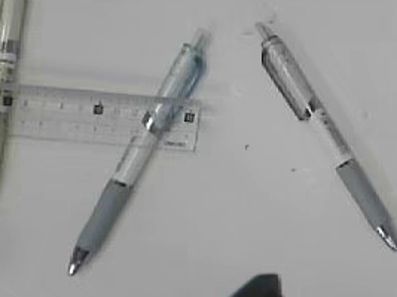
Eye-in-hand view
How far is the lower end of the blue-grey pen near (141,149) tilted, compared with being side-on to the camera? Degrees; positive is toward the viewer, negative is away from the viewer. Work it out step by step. Ends: lower (70,275); upper (206,32)
Axis, upper to lower (right, down, forward): [-0.45, 0.89, 0.04]
Result: -4
